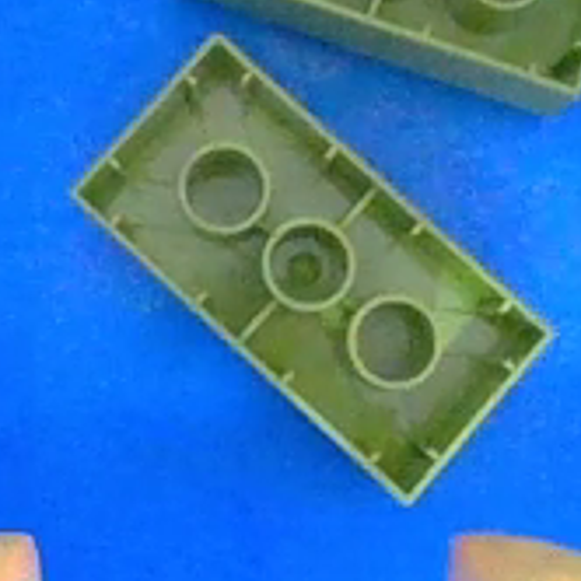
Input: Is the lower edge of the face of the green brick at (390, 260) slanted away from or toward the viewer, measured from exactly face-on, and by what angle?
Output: toward the viewer by 5°
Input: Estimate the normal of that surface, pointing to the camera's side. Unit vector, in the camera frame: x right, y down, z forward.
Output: x=0.05, y=-0.06, z=-1.00
